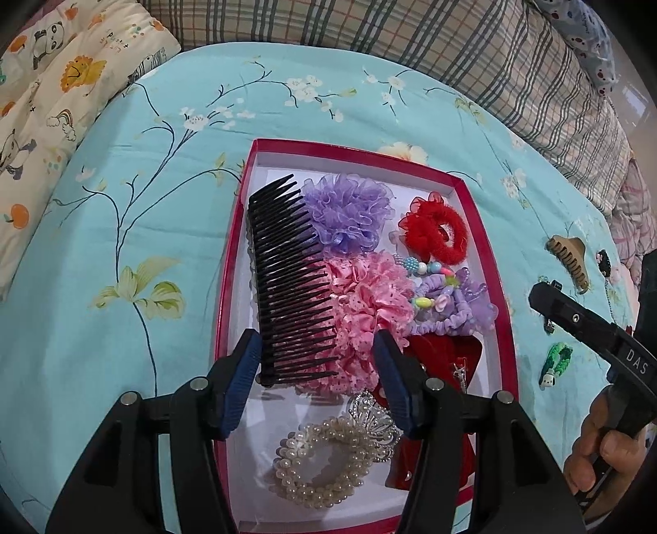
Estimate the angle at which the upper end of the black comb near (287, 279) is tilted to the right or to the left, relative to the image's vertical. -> 7 degrees left
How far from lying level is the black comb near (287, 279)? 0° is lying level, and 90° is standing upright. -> 3 degrees
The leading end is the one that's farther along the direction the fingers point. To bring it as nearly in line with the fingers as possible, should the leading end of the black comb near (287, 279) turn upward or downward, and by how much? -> turn it 49 degrees down
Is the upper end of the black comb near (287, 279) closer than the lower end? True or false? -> false
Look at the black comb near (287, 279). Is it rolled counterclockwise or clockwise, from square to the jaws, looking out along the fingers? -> CCW
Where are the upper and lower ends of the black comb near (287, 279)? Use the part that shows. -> (276, 175) and (302, 383)
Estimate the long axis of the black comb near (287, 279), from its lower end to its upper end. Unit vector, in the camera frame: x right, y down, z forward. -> (-0.18, -0.89, 0.43)
